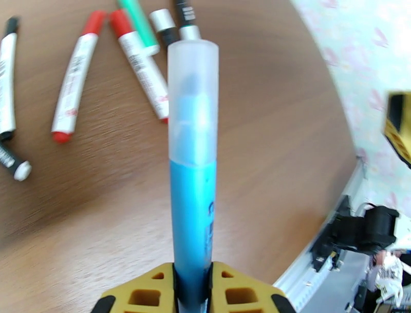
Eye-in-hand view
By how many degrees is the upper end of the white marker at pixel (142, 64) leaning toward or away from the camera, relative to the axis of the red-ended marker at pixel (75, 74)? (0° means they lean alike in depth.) 11° toward
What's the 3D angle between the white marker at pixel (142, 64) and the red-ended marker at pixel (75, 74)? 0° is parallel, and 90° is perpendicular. 35°
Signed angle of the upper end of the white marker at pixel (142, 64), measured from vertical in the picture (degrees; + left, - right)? 28
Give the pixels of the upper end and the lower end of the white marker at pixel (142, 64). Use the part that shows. (114, 11) and (171, 119)
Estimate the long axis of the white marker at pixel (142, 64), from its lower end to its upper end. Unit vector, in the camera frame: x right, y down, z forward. (-0.46, -0.88, -0.15)
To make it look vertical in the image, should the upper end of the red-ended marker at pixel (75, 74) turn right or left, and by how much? turn it 16° left
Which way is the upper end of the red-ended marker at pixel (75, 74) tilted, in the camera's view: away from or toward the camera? away
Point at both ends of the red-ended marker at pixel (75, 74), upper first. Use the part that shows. (99, 10) and (60, 143)
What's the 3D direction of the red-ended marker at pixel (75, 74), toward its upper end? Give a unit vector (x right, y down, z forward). (0.04, -0.99, 0.16)
